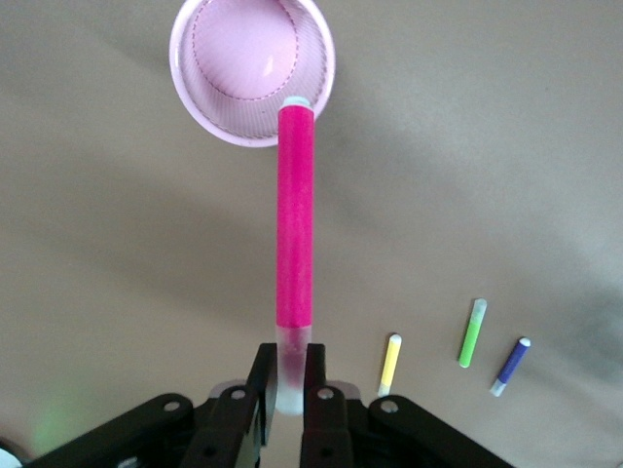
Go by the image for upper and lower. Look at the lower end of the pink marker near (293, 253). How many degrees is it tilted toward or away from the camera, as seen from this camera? away by 5 deg
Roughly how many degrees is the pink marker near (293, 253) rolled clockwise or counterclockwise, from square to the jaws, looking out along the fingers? clockwise by 2 deg
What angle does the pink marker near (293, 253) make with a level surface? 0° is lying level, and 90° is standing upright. 31 deg
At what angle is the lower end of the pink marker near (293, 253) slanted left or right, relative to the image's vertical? left by 1 deg
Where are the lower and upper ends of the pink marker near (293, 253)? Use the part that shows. (292, 413) and (295, 96)
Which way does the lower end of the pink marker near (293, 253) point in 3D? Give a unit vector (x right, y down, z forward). (-0.01, 1.00, 0.02)
